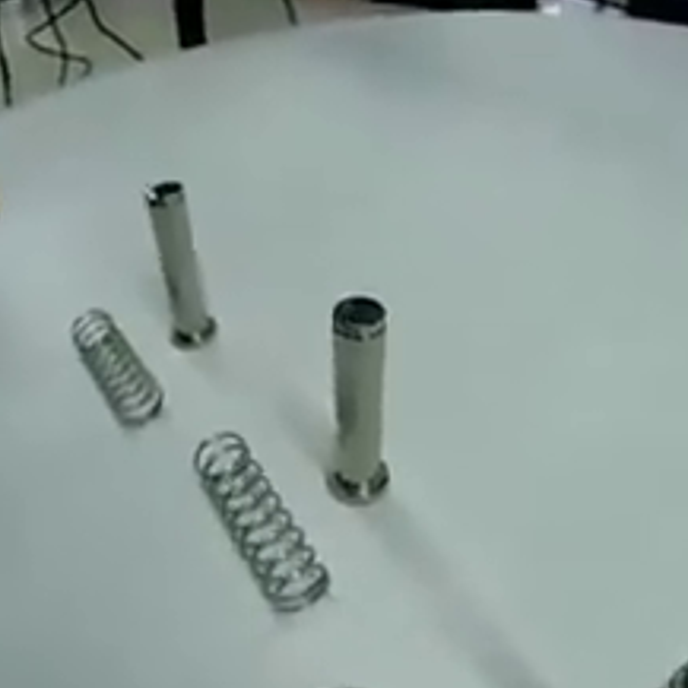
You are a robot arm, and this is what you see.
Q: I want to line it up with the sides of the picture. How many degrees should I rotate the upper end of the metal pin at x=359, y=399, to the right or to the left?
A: Turn it 1 deg left
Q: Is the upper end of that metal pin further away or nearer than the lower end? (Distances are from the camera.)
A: Nearer
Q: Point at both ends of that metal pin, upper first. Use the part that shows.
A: x=361, y=296 and x=357, y=502
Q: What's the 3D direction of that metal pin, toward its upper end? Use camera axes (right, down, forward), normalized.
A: x=0.00, y=-0.78, z=-0.63
